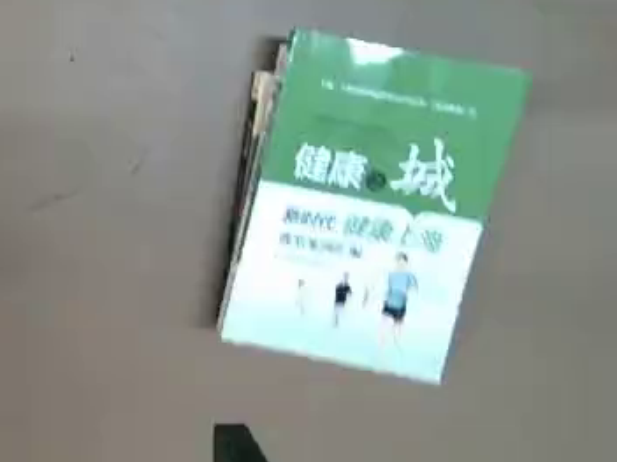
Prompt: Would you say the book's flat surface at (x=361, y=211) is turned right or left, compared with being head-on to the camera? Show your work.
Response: Normal (right, down, forward): x=0.30, y=0.25, z=-0.92
Result: right

